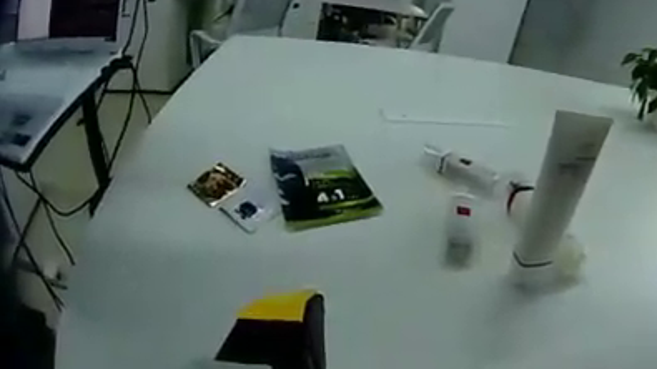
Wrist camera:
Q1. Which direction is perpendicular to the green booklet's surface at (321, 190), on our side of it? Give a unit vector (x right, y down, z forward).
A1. x=0.03, y=-0.82, z=-0.58

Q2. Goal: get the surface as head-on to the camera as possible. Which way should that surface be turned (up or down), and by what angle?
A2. Turn it down by 54 degrees.

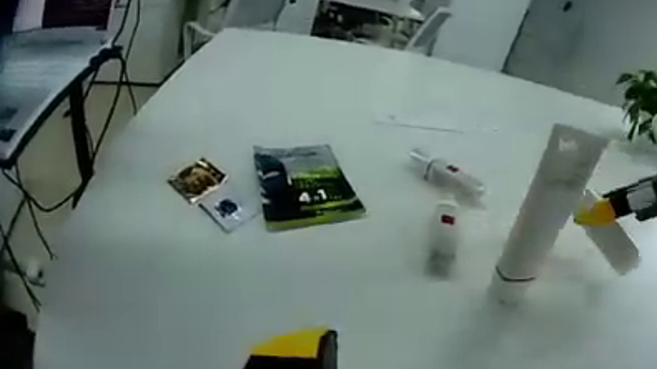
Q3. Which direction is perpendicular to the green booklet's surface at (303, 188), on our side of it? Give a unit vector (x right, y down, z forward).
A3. x=0.10, y=-0.81, z=-0.57

